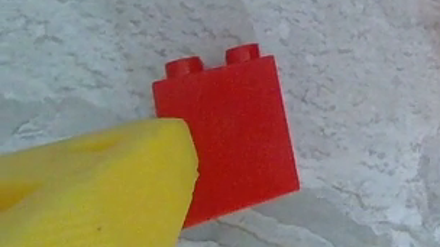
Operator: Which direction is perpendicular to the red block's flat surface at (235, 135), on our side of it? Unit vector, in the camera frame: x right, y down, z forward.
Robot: x=0.02, y=0.04, z=-1.00
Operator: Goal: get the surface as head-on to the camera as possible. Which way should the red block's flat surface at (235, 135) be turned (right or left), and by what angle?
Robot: turn it left by 2 degrees
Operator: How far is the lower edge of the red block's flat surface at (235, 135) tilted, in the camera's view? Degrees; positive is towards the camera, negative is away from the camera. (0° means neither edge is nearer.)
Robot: -3
